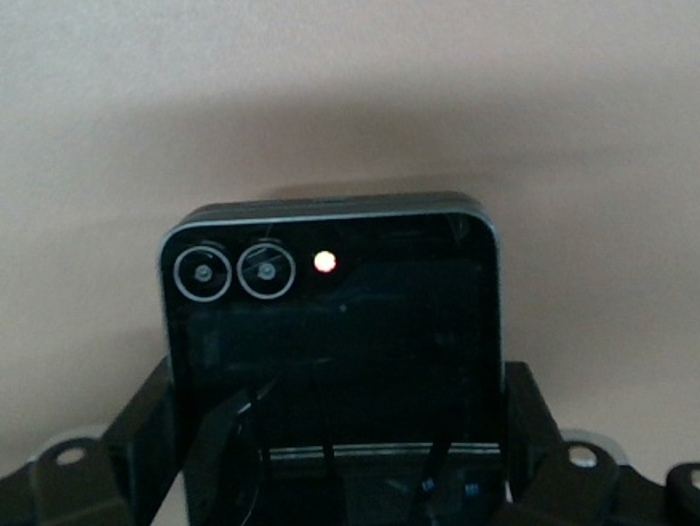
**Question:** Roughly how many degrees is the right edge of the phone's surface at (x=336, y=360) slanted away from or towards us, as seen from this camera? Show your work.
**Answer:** Normal (right, down, forward): [-0.03, 0.28, -0.96]
Result: Towards us by 3°.

